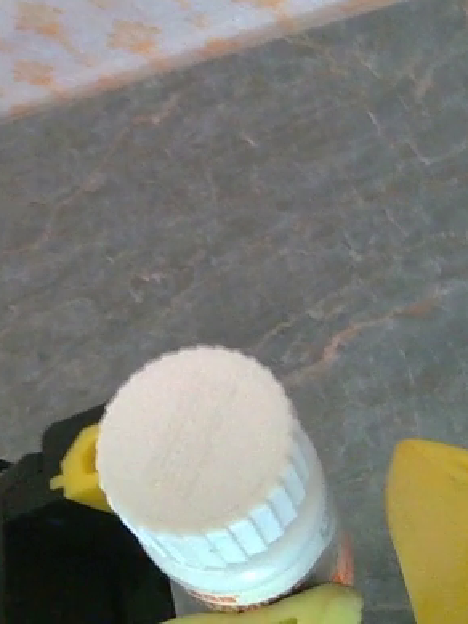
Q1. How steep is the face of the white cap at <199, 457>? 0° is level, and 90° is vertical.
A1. 23 degrees

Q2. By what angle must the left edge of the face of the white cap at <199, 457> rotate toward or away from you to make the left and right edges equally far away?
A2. turn it 17 degrees toward me

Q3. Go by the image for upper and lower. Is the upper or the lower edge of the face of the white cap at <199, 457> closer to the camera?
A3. lower

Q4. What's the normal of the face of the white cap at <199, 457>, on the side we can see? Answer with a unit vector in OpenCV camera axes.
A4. [-0.23, -0.58, -0.79]

